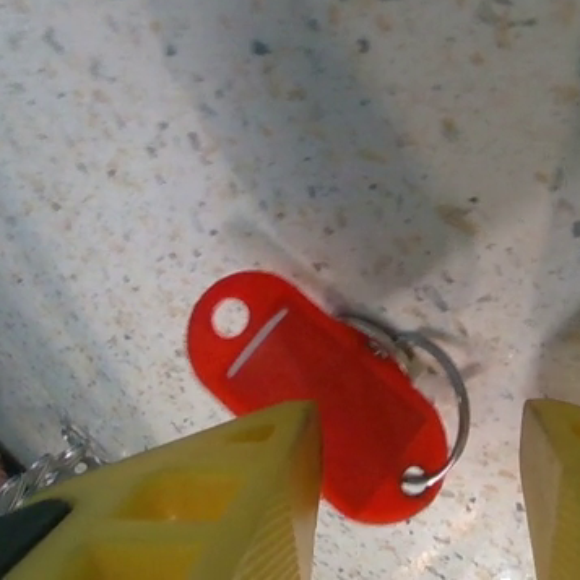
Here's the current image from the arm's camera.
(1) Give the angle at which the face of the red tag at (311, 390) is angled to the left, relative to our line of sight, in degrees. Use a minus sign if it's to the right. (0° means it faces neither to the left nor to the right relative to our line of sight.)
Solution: 14
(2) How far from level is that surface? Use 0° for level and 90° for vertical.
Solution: 47 degrees.
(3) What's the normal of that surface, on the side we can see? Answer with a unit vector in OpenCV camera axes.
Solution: (-0.27, 0.02, -0.96)
